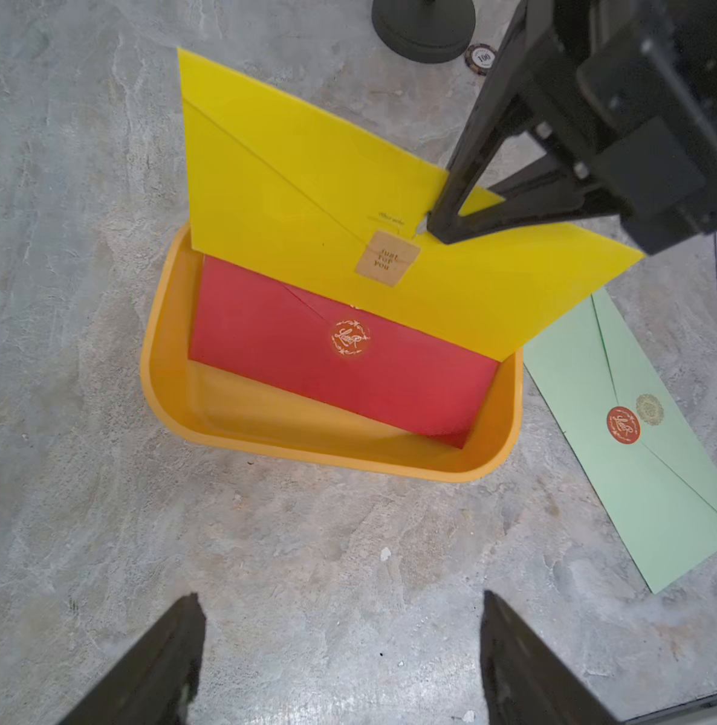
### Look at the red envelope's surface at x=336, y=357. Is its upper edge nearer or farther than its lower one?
Nearer.

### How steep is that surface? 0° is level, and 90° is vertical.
41°.

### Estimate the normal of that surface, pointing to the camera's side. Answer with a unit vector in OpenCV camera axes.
x=-0.01, y=0.39, z=-0.92

